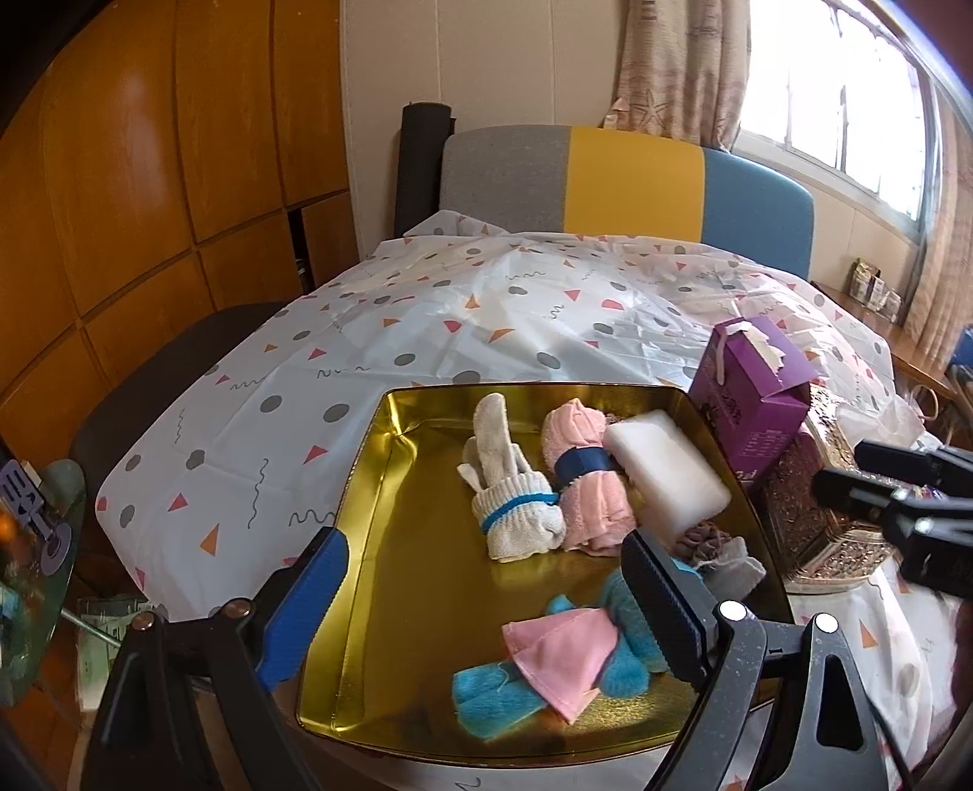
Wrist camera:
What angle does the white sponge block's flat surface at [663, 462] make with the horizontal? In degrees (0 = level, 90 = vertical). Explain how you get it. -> Normal (right, down, forward): [-0.01, -0.81, -0.59]
Up: [-0.05, -0.79, -0.61]
Result: 3 degrees
